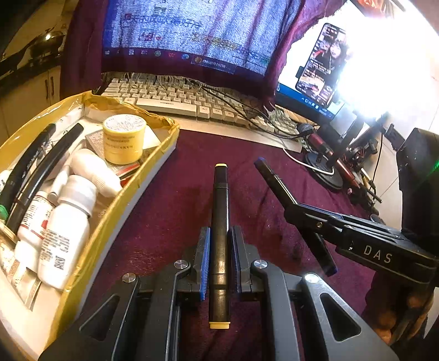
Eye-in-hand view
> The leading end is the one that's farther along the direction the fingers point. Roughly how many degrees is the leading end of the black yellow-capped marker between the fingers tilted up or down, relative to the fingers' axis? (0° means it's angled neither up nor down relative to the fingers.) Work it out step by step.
Ends: upper (220,163); lower (218,329)
Axis, lower to upper (right, down, forward): (0.01, -0.68, 0.73)
Fingers: (-0.02, -0.22, 0.97)
Result: up by 30 degrees
